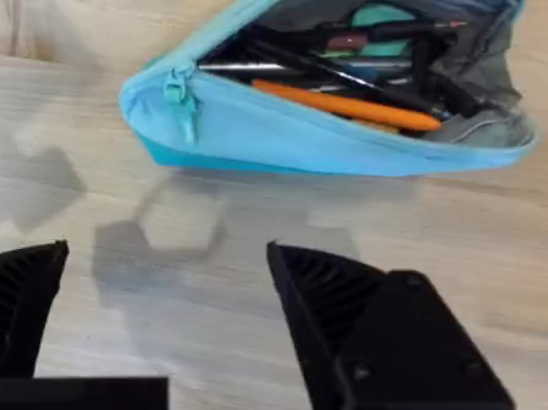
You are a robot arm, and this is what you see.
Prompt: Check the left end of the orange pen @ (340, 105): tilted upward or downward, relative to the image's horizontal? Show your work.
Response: Ends: left (252, 85); right (440, 127)
Result: upward

